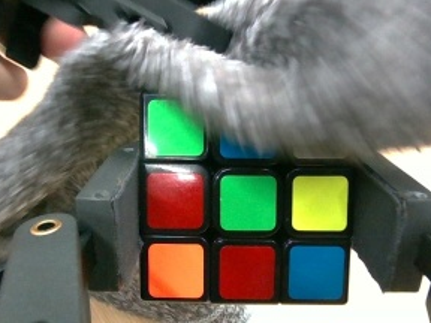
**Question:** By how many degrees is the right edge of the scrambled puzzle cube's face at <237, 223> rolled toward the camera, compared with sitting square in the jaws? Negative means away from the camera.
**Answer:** 2

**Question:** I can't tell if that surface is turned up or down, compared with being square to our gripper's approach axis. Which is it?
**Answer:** up

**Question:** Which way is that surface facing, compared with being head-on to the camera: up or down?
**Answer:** down

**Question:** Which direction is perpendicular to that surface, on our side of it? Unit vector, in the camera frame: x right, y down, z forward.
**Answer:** [-0.02, 0.15, -0.99]

